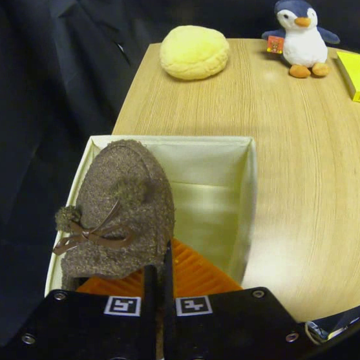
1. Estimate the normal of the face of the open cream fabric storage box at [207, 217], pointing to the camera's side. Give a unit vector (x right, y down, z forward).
x=-0.21, y=-0.23, z=-0.95
